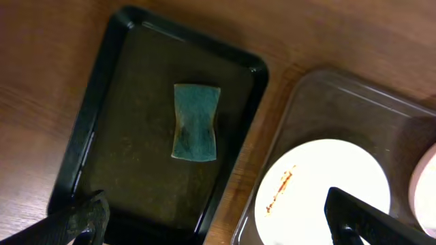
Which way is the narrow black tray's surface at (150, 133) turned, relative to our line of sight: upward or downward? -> down
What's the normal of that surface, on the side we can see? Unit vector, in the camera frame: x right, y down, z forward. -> x=0.07, y=0.10, z=-0.99
